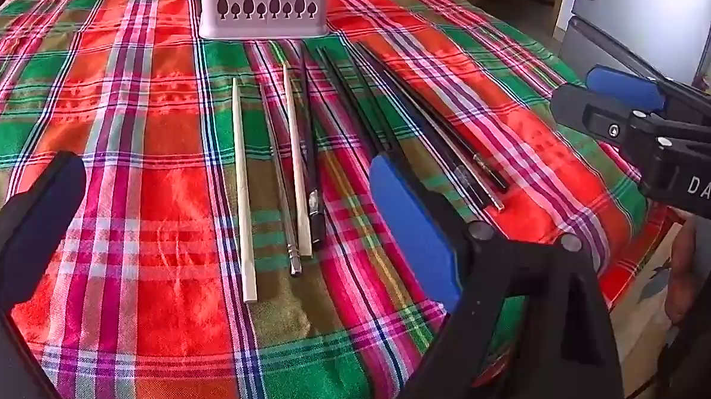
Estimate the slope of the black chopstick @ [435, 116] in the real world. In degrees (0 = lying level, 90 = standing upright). 1°
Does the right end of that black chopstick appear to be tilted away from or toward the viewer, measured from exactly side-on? toward the viewer
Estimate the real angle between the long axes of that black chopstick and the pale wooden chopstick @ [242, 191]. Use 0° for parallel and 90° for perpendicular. 11°
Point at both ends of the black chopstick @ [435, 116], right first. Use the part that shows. [507, 192] and [356, 43]
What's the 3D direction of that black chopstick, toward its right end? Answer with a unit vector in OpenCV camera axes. [0.46, 0.73, -0.50]
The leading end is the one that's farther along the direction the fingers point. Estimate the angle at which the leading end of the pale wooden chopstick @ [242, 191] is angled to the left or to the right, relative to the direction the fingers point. 1° to the left
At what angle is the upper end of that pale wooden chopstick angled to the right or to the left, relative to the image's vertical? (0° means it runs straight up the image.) 4° to the left
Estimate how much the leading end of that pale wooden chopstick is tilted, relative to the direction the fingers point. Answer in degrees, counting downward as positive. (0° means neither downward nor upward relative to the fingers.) -14
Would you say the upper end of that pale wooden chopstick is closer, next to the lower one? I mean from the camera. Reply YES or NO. NO
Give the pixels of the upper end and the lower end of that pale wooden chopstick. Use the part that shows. [234, 78] and [250, 302]
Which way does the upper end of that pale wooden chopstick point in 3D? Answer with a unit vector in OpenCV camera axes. [-0.28, -0.79, 0.55]
